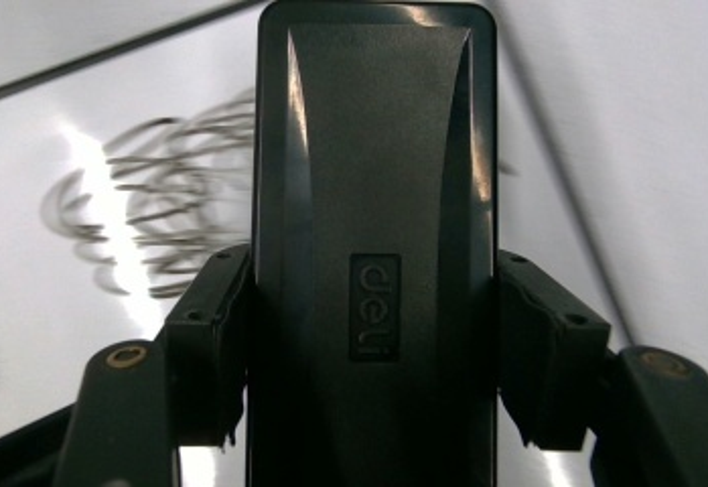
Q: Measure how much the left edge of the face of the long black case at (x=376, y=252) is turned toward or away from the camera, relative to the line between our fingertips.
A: Away by 1 degree
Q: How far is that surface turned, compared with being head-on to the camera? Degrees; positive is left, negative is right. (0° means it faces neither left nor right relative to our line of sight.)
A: -6
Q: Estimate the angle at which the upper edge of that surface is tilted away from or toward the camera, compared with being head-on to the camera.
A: Away by 2 degrees
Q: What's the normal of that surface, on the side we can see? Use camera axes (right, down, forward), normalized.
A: (0.06, -0.06, -1.00)
